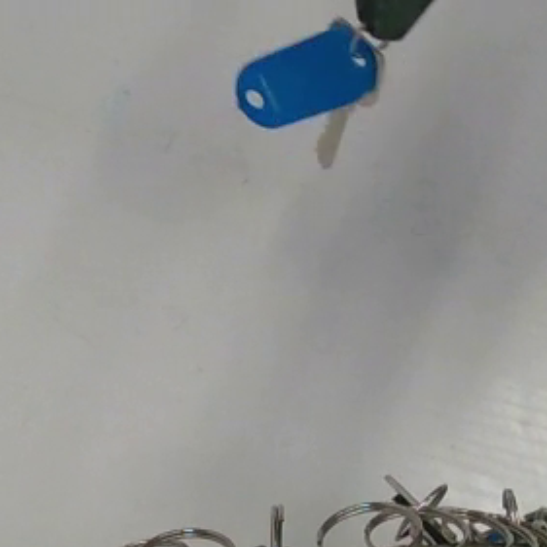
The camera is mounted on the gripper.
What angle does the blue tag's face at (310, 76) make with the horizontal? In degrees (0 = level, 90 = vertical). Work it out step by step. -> Normal (right, down, forward): (-0.38, 0.32, -0.87)
Up: (-0.26, -0.40, -0.88)
Result: 43°
